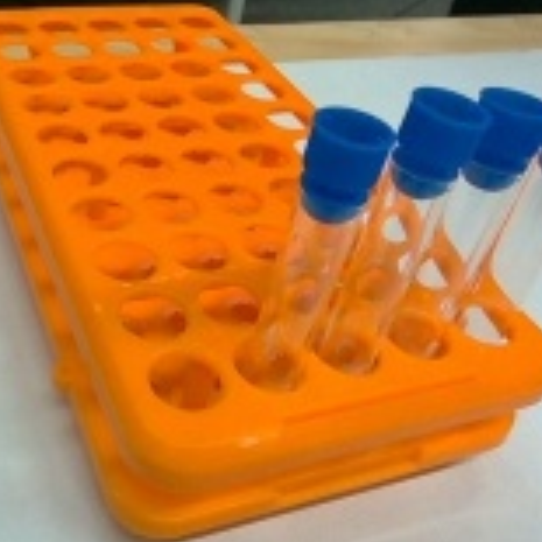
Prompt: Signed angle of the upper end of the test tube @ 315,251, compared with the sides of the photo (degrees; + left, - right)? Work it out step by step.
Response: Ends: upper 368,113; lower 262,387
Result: -21

